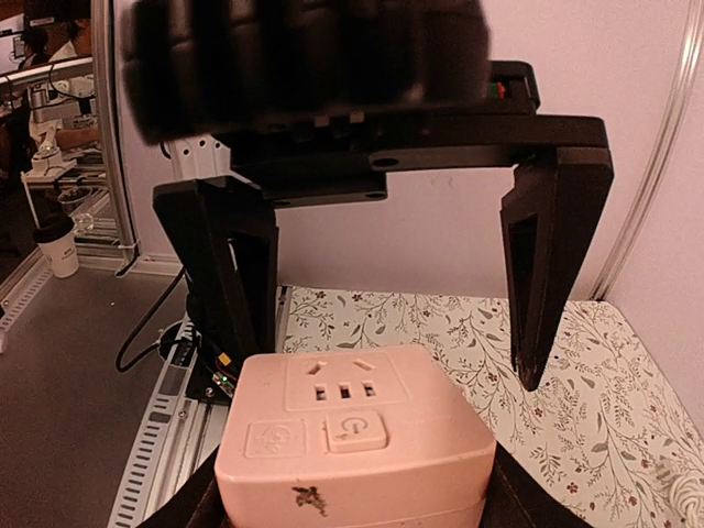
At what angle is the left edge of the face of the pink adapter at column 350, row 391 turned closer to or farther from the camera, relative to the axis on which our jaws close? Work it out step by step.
Normal (right, down, forward): x=-0.02, y=-0.98, z=-0.21
Line between the fingertips: x=1.00, y=-0.02, z=-0.01
Result: 0°.

